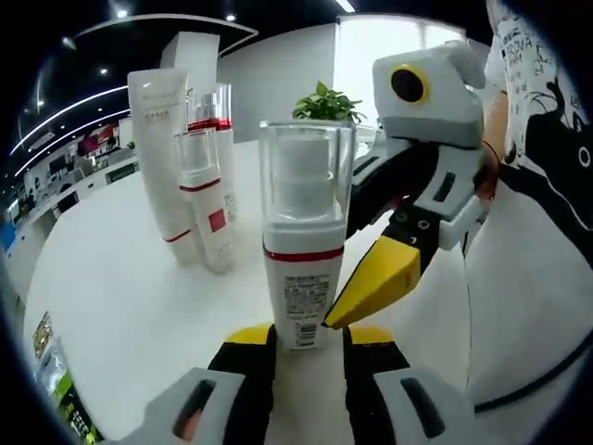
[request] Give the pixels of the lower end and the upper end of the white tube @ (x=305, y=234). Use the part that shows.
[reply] (x=296, y=348) and (x=314, y=120)
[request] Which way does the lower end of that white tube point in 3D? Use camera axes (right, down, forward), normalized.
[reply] (-0.05, 0.90, 0.42)
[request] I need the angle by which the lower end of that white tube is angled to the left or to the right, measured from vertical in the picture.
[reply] left by 5 deg
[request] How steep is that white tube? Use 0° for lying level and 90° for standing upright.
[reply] 85 deg
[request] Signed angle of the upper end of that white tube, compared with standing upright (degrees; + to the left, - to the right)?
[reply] -2
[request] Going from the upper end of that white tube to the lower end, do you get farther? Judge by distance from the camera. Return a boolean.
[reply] true
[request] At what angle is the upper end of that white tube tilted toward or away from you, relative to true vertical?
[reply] away by 5 deg
